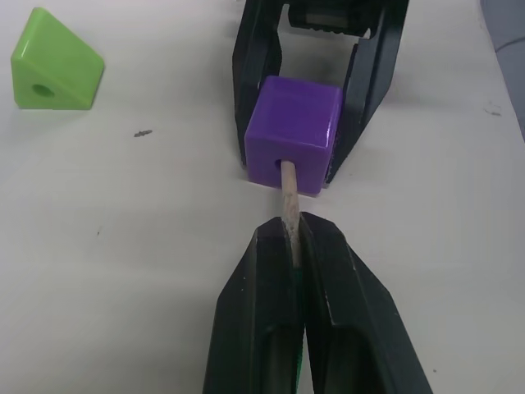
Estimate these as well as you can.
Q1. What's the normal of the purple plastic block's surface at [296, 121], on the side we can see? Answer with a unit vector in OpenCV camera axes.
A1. (-0.03, -0.47, -0.88)

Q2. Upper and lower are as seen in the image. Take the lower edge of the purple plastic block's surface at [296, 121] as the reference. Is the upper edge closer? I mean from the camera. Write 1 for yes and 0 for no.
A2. 0

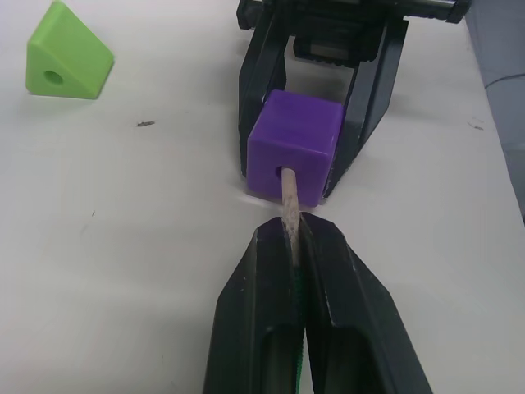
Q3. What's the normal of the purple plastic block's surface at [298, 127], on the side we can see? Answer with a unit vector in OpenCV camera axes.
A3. (0.05, -0.54, -0.84)

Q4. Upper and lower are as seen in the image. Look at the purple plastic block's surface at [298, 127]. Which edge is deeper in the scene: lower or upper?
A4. The upper edge.

